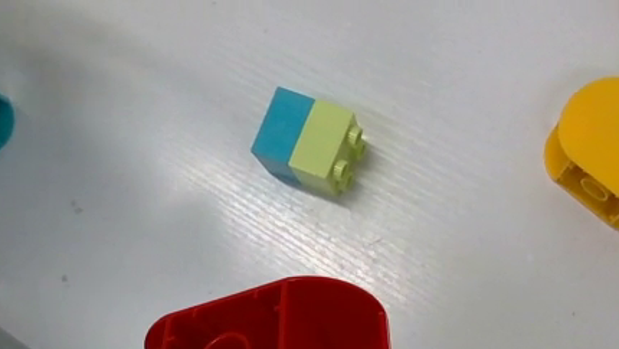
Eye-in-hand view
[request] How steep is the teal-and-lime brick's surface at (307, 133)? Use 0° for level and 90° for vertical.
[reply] 0°
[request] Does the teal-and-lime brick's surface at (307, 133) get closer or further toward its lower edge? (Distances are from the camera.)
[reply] closer
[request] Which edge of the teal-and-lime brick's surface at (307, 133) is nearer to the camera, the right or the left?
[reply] the right edge
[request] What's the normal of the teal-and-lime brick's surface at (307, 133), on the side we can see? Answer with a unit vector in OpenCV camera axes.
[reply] x=-0.20, y=-0.31, z=-0.93
